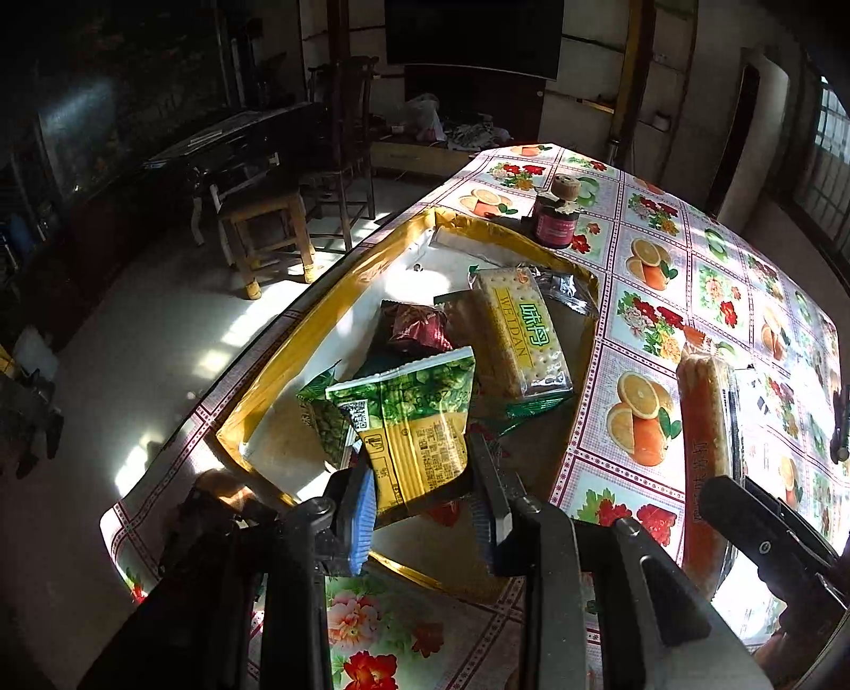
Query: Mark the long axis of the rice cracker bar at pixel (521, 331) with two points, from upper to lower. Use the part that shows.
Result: (496, 263) and (542, 399)
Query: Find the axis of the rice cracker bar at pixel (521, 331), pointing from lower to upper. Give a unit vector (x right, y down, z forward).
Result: (-0.22, -0.92, 0.34)
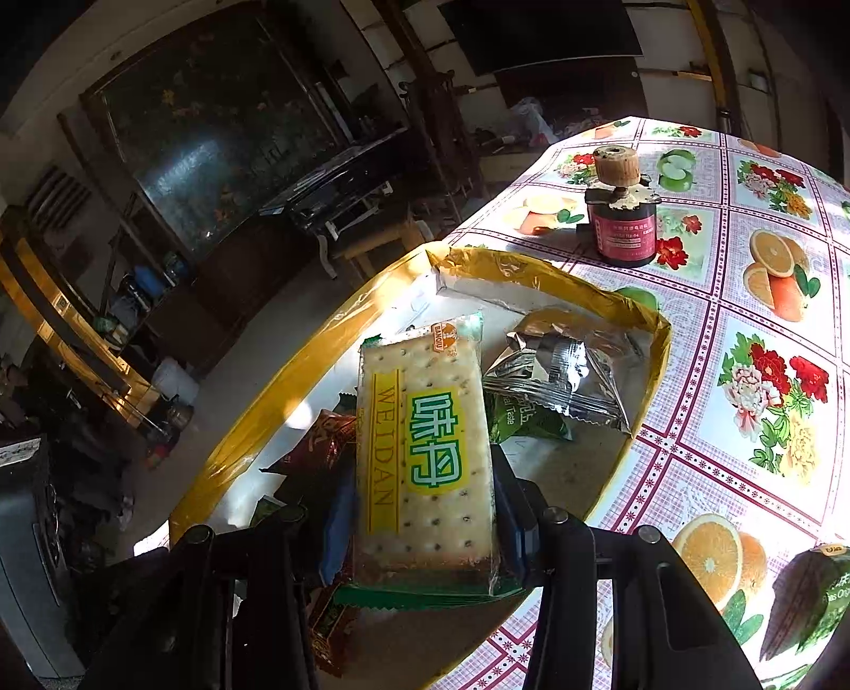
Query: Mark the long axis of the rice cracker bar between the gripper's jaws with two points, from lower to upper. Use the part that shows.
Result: (426, 587) and (422, 313)
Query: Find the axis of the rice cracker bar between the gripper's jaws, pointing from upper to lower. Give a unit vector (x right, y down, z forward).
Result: (0.02, 0.81, -0.59)
